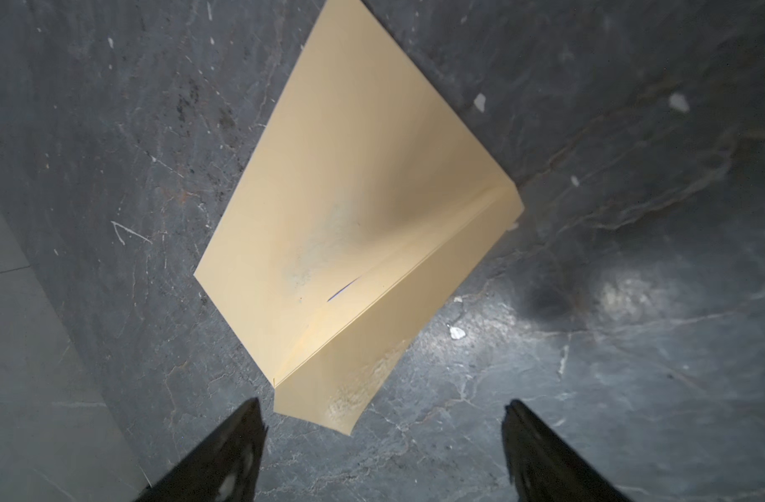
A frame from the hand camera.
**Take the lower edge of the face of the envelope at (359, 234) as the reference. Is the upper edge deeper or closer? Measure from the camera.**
closer

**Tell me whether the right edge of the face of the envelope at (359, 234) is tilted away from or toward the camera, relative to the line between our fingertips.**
toward

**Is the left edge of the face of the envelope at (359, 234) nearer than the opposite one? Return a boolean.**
false

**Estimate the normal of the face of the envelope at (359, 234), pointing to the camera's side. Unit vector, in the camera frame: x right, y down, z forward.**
(-0.45, 0.27, -0.85)

